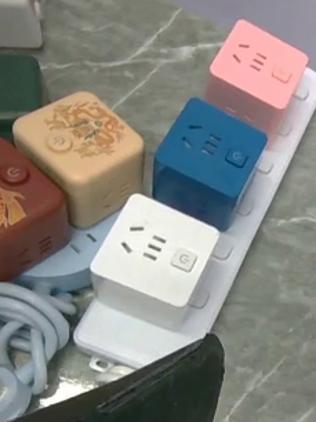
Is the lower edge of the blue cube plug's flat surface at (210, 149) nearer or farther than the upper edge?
Nearer
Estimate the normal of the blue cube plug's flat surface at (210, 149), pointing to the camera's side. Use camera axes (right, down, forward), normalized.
x=0.04, y=-0.41, z=-0.91
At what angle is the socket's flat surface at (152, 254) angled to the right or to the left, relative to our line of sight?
0°
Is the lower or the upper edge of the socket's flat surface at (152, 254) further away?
The upper edge
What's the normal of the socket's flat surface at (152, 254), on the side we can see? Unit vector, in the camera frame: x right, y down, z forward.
x=0.02, y=-0.43, z=-0.90
